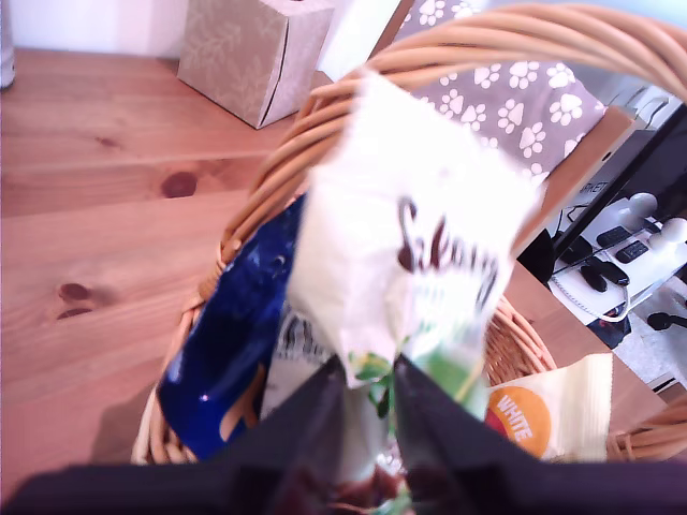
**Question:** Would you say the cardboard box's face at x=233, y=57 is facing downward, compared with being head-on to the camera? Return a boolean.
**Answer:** true

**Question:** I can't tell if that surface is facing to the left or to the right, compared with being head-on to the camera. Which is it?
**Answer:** to the left

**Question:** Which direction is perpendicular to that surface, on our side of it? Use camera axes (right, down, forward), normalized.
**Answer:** x=-0.45, y=0.48, z=-0.75

